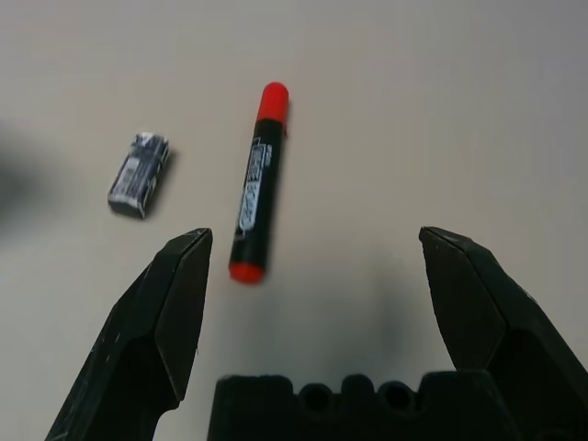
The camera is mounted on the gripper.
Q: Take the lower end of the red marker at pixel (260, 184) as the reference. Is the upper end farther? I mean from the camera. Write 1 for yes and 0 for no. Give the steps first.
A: Ends: upper (278, 83); lower (243, 282)
Axis, lower to upper (right, down, forward): x=0.11, y=-0.91, z=0.40
Result: 1
